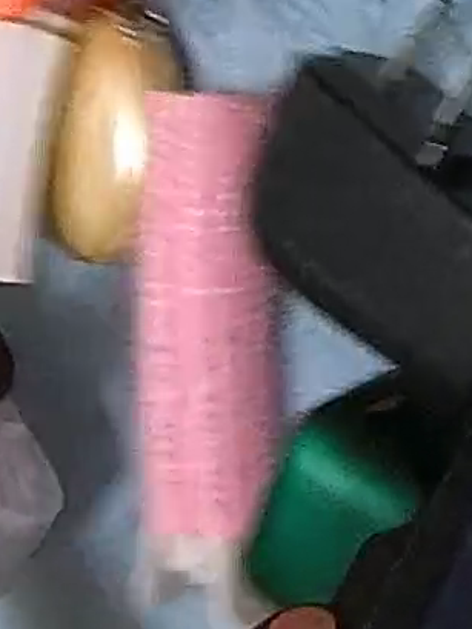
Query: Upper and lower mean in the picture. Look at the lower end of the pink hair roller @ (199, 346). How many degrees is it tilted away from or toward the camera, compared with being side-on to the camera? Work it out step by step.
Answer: Ends: lower (221, 600); upper (205, 91)
Axis, upper to lower (right, down, forward): x=0.00, y=1.00, z=0.01
Result: Away from the camera by 3 deg.
